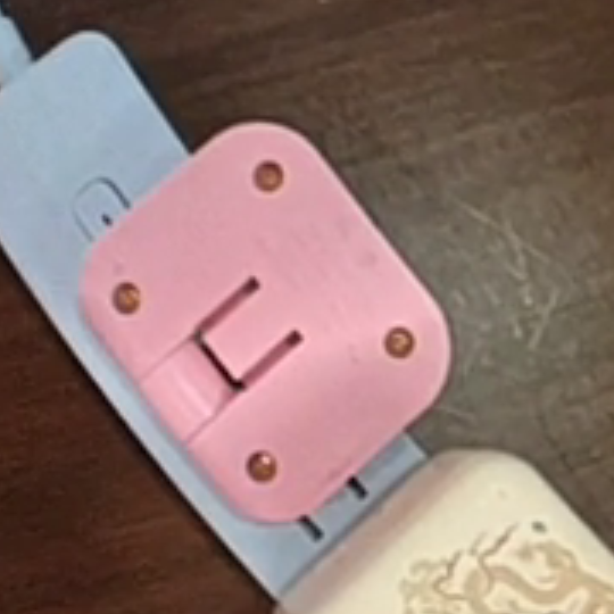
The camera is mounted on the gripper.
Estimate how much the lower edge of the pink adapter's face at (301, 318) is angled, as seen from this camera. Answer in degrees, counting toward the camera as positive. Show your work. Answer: Normal (right, down, forward): (-0.03, -0.03, -1.00)
Result: 1
